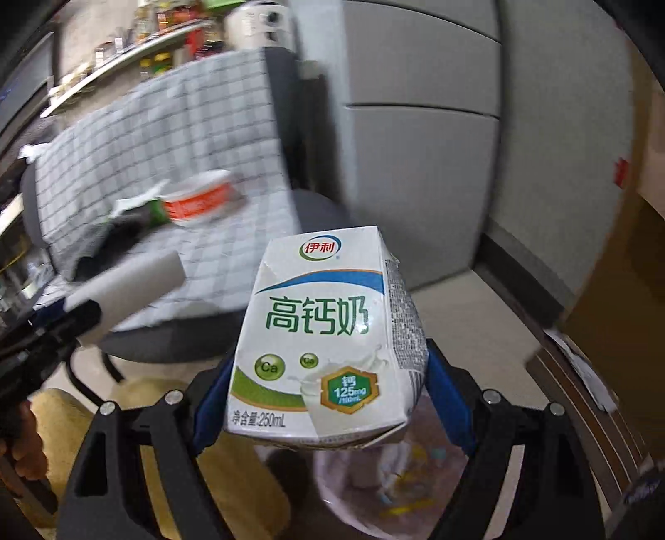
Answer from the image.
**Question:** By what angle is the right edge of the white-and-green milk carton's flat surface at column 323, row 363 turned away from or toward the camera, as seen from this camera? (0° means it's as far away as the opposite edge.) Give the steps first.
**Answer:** Normal (right, down, forward): x=-0.06, y=-0.73, z=-0.68
Result: 6 degrees toward

